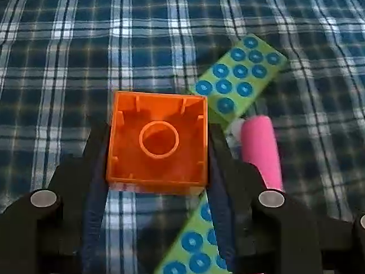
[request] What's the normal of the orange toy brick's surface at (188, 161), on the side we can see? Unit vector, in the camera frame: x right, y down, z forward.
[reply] x=0.10, y=-0.35, z=-0.93
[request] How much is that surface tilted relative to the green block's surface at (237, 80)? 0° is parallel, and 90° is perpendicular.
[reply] 4°
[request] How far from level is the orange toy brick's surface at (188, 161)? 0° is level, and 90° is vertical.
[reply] 4°
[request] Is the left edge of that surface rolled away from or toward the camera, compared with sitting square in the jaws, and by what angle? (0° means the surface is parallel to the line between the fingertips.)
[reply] Toward by 1°
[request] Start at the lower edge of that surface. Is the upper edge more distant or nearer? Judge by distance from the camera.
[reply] More distant
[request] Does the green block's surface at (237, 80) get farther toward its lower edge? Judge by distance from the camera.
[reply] No
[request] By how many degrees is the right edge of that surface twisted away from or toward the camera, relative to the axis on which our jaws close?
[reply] Away by 2°
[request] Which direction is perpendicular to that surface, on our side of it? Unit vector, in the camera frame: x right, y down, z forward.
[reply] x=0.12, y=-0.41, z=-0.91
